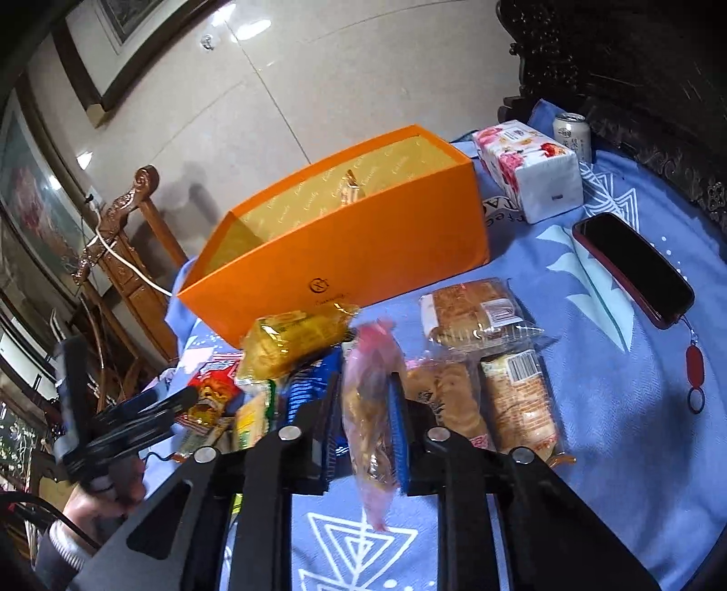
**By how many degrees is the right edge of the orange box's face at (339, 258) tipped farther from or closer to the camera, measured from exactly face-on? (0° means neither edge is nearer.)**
1 degree farther from the camera.

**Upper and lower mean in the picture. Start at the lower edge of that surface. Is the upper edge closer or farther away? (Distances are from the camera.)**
Closer.

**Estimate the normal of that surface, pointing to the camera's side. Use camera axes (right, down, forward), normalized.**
x=0.07, y=0.68, z=-0.73

